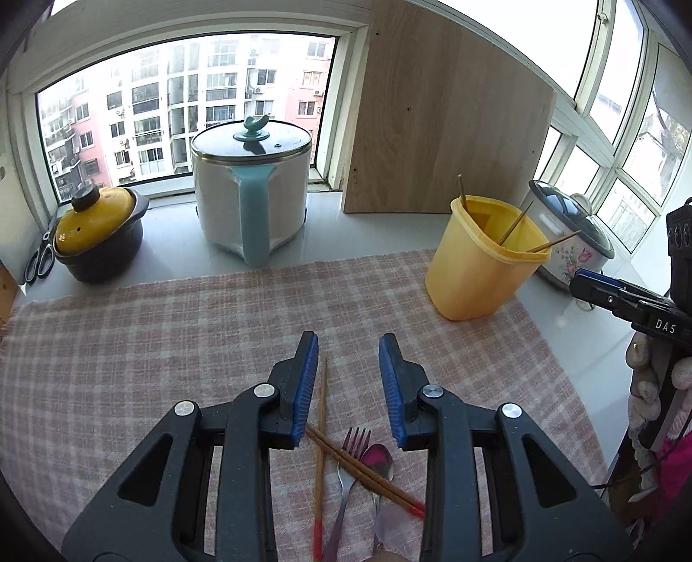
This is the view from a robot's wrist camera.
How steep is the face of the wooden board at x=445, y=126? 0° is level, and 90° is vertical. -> 81 degrees
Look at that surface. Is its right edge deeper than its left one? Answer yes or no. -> yes
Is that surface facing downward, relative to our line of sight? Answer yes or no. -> yes
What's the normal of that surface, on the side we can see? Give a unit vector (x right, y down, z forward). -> (0.32, 0.64, -0.70)
